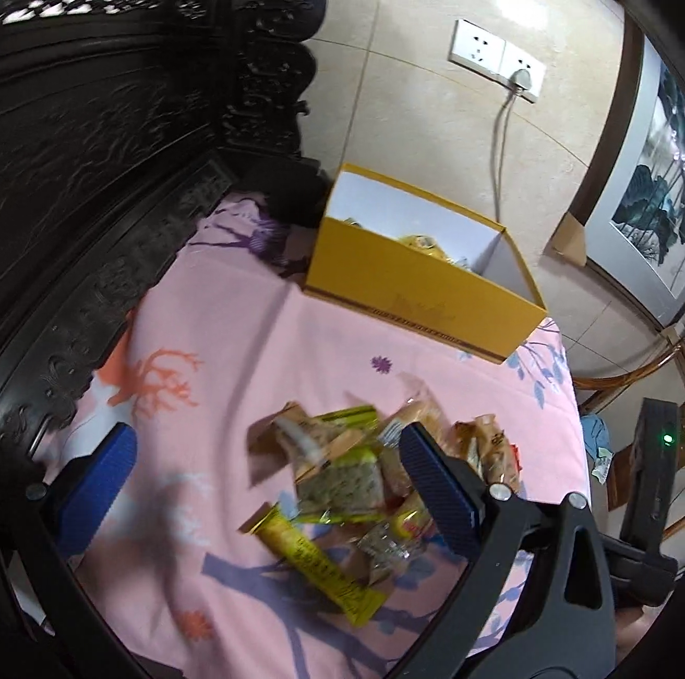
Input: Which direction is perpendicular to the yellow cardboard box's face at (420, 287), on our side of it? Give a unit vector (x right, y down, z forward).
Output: x=-0.17, y=0.74, z=-0.65
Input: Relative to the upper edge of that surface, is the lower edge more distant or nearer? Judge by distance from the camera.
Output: More distant.
